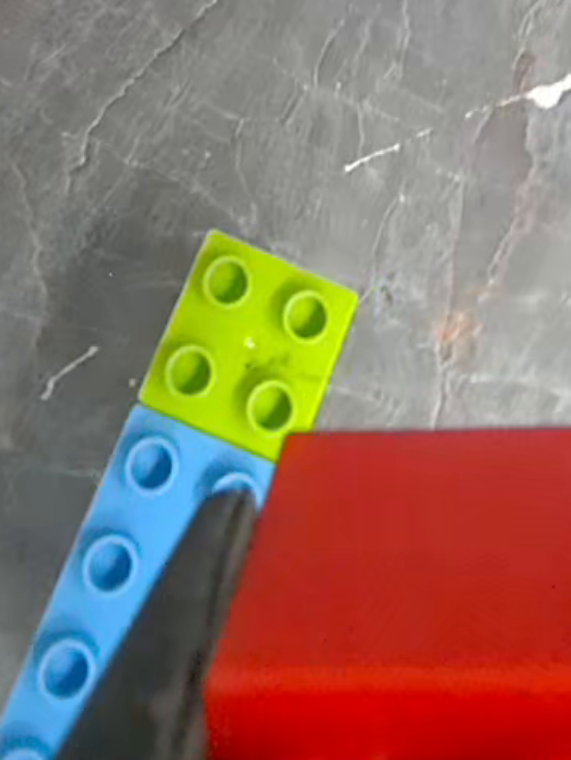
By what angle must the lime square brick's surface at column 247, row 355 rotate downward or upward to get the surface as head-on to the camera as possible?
Turn it 2° down
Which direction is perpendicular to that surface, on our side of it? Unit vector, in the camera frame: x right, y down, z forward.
[0.01, -0.02, -1.00]
